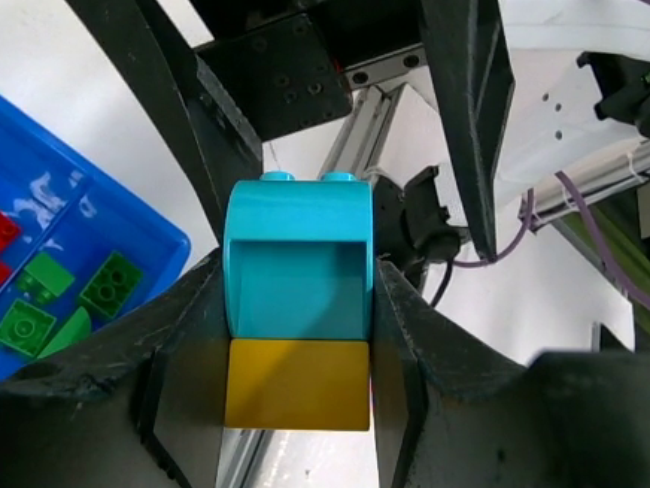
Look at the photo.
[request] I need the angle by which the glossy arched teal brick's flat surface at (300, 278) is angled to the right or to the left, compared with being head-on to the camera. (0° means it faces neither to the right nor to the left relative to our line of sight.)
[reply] to the left by 5 deg
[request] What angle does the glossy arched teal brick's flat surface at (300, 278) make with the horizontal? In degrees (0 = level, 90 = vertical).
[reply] 47 deg
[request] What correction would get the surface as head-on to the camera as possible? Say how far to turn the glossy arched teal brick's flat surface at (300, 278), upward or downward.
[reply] turn it upward by 3 deg
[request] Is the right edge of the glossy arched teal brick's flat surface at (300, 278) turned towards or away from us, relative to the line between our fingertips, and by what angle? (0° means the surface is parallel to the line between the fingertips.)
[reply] towards us by 2 deg
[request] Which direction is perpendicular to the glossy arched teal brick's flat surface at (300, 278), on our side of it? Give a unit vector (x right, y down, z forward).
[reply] [-0.04, -0.01, -1.00]
